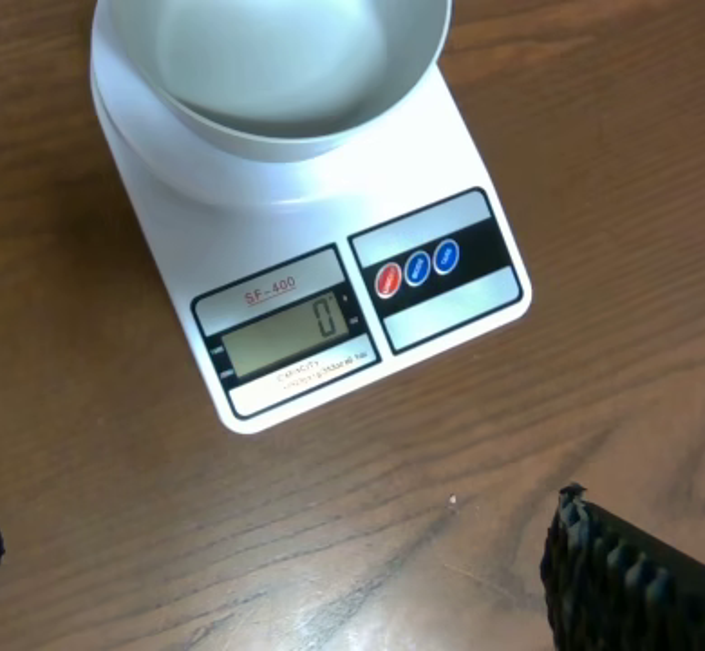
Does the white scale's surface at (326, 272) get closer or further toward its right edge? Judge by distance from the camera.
Further
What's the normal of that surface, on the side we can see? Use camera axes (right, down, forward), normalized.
[0.26, -0.04, -0.96]
